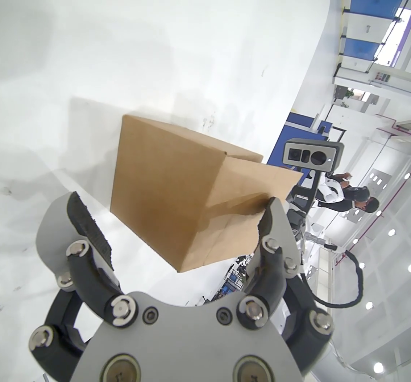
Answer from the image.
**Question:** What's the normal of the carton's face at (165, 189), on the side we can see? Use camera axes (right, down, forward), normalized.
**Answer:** x=-0.49, y=0.17, z=-0.85

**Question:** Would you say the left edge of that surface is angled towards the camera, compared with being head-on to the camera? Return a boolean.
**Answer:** false

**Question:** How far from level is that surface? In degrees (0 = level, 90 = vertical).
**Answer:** 90°

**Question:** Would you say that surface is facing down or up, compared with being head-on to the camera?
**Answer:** down

